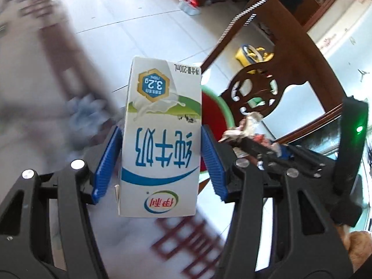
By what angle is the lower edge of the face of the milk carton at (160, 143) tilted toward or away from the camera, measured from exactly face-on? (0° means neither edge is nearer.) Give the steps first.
Normal (right, down, forward): [0.35, -0.04, -0.94]
Result: Toward by 1 degree.
